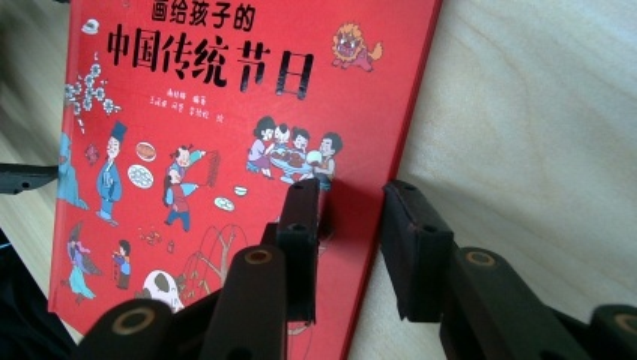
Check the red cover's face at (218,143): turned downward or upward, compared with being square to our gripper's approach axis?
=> up
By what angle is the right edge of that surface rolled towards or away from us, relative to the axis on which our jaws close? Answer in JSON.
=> {"direction": "towards", "degrees": 22}
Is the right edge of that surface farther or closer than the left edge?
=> closer
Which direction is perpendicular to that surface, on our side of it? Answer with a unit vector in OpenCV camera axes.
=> [-0.37, 0.09, -0.92]
